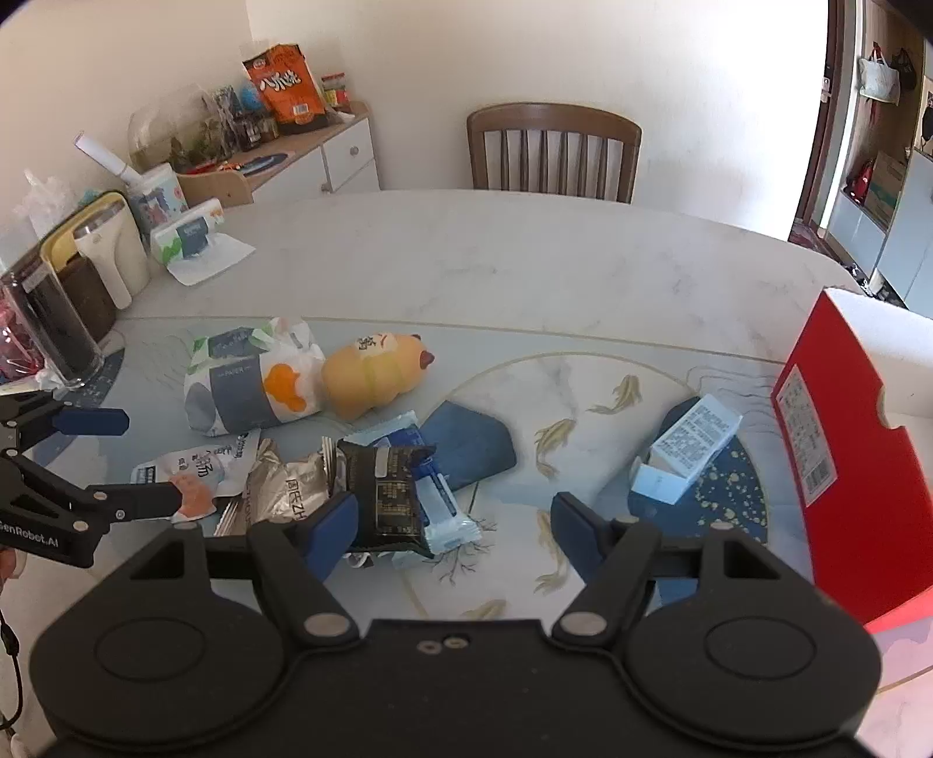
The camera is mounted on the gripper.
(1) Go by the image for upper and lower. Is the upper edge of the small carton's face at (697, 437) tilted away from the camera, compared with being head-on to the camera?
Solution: Yes
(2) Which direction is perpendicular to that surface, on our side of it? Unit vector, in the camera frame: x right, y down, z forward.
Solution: x=-0.05, y=-0.69, z=-0.72
